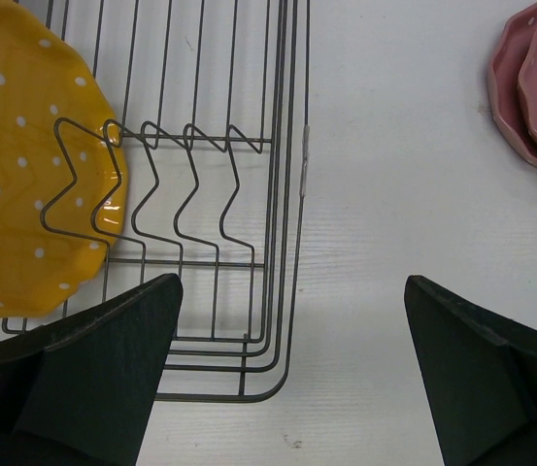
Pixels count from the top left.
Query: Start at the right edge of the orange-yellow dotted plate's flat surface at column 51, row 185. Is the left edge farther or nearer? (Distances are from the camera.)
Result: Nearer.
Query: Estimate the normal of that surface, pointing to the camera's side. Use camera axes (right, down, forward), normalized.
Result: [0.95, -0.01, -0.30]
